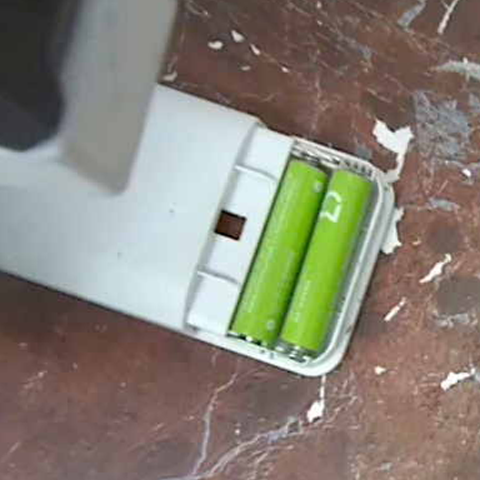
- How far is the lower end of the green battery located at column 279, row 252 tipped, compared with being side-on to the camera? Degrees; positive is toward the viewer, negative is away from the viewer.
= 7
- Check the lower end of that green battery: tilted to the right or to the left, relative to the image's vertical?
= left
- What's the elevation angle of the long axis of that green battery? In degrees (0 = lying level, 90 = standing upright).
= 0°
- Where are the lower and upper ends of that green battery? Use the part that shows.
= column 250, row 341 and column 309, row 164
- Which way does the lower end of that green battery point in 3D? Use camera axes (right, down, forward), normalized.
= x=-0.33, y=0.93, z=-0.12
